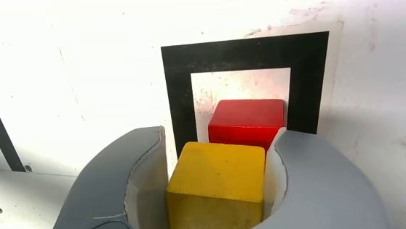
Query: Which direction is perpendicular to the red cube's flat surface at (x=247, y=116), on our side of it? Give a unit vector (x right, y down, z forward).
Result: x=-0.09, y=-0.91, z=-0.41
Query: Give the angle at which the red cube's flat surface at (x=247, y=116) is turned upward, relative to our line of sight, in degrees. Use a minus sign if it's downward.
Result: 65
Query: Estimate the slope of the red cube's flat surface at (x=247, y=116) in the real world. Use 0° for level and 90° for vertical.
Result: 88°
